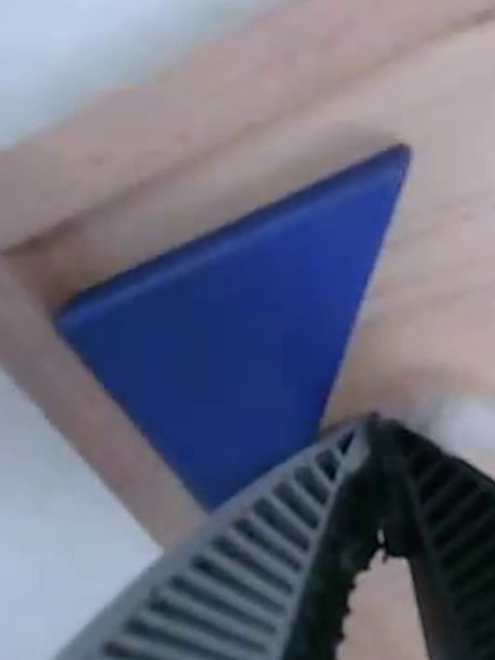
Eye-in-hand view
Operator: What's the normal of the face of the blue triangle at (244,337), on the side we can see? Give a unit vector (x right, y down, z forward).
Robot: [-0.12, 0.52, -0.84]
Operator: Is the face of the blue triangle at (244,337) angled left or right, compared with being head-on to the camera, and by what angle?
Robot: Left by 8 degrees.
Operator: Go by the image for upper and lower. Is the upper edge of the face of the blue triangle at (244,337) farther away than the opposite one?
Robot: No.
